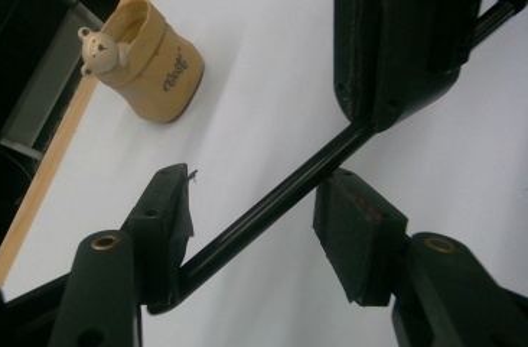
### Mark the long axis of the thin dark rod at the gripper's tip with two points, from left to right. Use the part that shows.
<174, 292> and <369, 123>

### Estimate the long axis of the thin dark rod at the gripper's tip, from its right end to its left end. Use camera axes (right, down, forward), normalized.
[-0.75, 0.66, -0.09]

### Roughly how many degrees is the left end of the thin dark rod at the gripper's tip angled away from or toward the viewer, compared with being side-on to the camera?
2 degrees toward

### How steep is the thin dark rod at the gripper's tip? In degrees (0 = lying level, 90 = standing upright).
9 degrees

